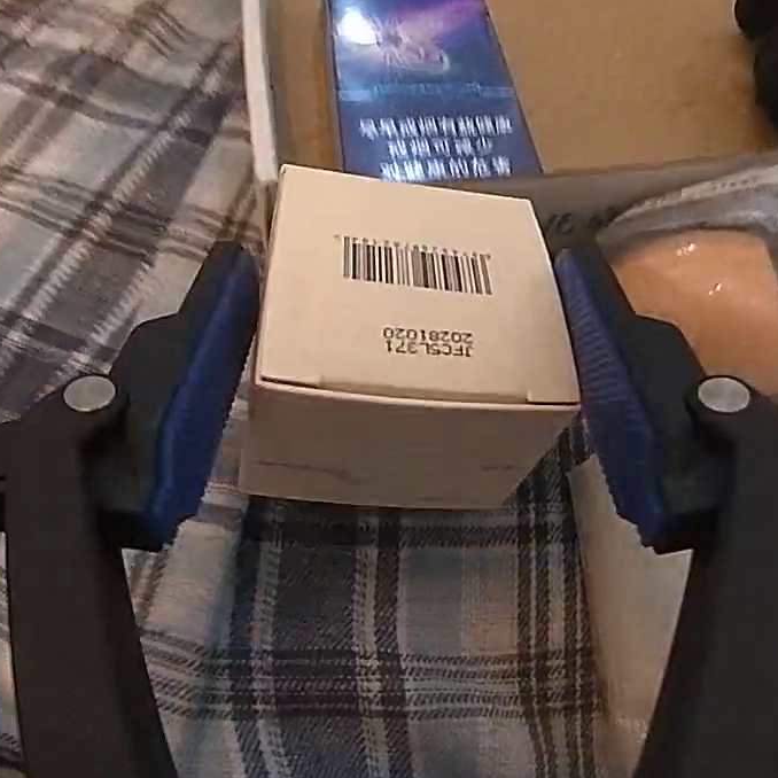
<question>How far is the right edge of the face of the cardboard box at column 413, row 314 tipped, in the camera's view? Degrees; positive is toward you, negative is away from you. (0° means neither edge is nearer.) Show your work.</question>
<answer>Normal (right, down, forward): [0.19, -0.42, -0.89]
Result: -14</answer>
